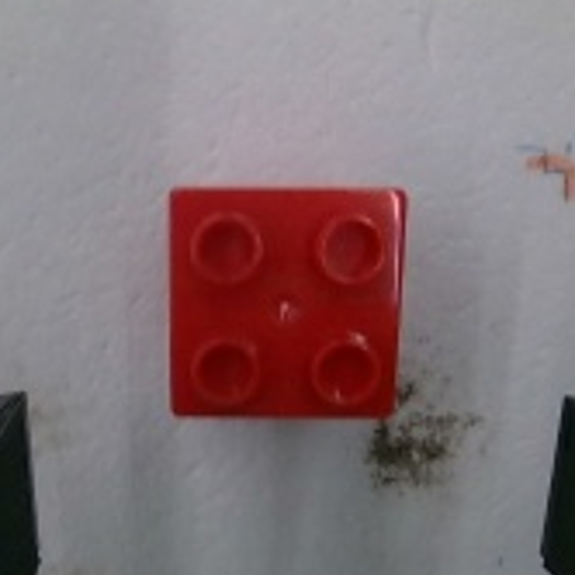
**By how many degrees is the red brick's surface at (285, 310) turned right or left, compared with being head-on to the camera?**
right by 6 degrees

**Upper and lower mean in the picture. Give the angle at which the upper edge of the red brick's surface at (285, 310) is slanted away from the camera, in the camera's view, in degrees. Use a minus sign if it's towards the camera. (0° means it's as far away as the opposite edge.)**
-6

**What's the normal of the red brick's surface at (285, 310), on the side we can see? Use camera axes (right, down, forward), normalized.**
x=0.10, y=0.08, z=-0.99

